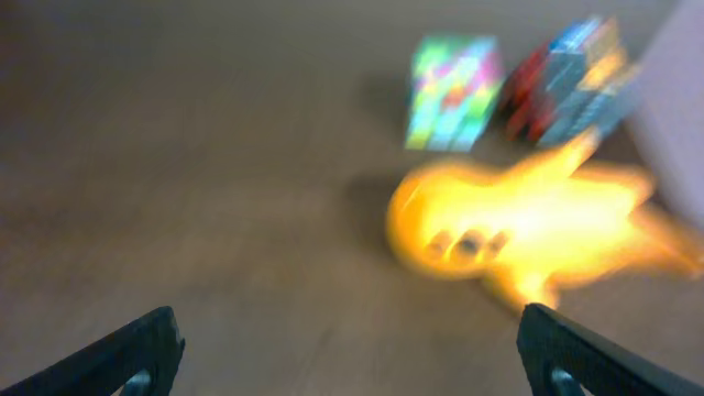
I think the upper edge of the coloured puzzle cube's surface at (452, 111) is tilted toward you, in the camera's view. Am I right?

Yes

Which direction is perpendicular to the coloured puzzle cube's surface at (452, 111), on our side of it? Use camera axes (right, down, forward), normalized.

x=-0.07, y=0.79, z=-0.61

